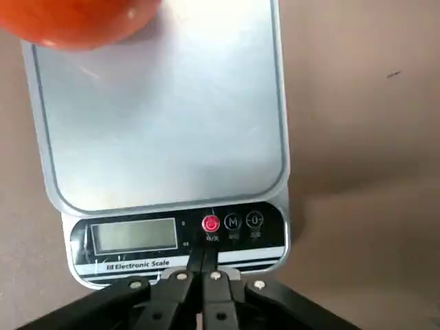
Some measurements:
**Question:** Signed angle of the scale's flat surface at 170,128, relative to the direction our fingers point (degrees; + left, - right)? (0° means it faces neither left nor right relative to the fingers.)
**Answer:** -4

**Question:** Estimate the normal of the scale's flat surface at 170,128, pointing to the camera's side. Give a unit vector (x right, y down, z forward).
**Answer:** (0.06, 0.08, -0.99)

